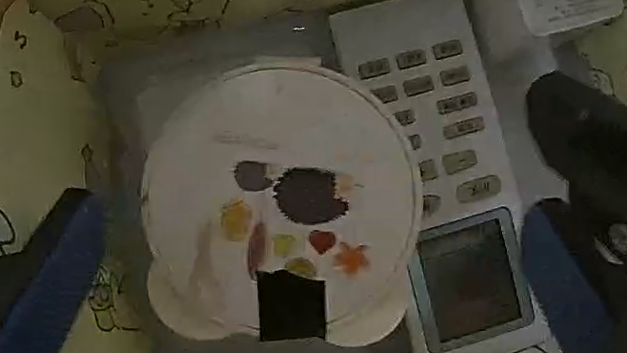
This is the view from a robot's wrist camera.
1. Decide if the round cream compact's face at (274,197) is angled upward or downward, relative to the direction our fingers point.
Up.
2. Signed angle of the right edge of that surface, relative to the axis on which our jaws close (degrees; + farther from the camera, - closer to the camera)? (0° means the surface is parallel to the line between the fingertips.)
2
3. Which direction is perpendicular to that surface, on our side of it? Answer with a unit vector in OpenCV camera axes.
[0.05, -0.02, -1.00]
